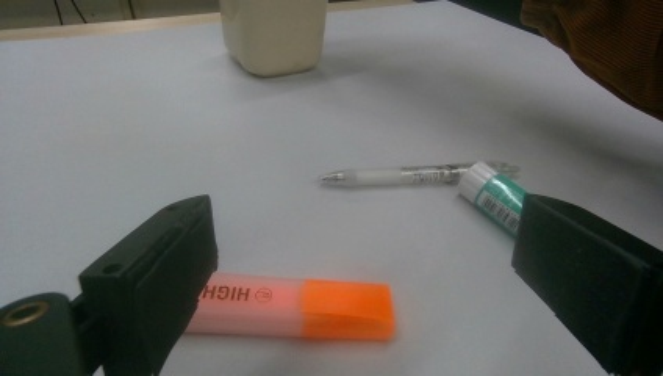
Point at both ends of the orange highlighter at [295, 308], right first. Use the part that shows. [394, 313] and [191, 303]
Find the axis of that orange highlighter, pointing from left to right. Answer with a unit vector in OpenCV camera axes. (0.99, 0.08, 0.07)
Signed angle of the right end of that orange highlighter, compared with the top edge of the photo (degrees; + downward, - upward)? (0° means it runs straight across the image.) 3
